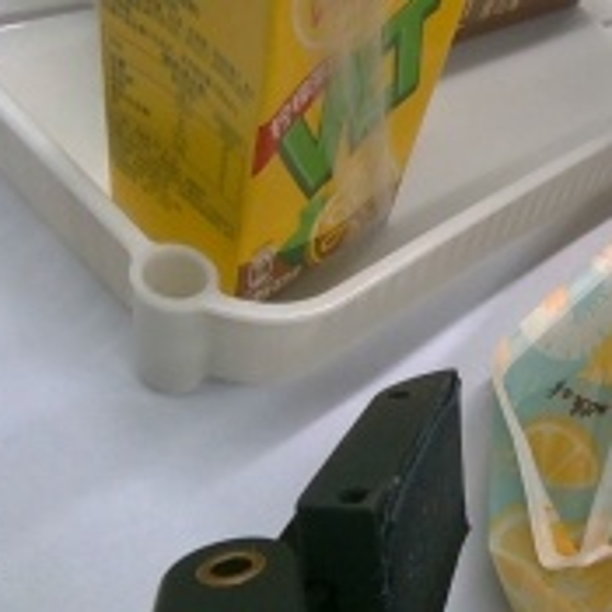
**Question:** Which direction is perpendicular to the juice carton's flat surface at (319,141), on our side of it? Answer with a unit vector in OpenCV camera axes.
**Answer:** [0.70, 0.62, -0.35]

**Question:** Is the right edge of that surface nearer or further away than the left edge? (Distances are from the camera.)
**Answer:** further away

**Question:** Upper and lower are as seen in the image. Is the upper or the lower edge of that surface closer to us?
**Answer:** upper

